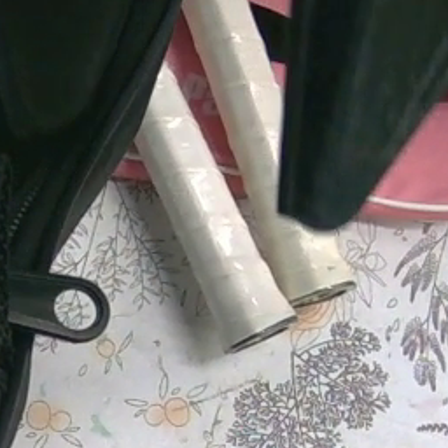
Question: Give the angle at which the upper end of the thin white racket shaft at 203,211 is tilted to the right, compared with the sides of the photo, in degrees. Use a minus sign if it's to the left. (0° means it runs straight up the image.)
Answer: -24

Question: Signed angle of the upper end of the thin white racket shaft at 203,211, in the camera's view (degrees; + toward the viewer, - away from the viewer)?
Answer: -21

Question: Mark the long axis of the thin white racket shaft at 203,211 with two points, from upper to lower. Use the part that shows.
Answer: 143,78 and 260,340

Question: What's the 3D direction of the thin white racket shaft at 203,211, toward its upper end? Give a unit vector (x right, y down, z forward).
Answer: (-0.40, -0.86, 0.32)

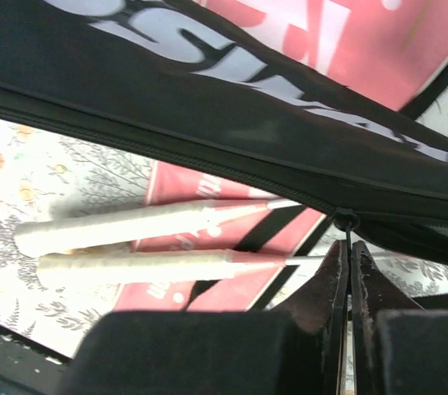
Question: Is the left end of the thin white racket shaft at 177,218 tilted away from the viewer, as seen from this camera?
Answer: Yes

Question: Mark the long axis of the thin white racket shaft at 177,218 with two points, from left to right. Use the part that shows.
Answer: 15,243 and 297,200

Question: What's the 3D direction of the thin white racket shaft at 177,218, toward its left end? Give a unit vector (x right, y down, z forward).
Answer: (-0.94, 0.15, 0.30)

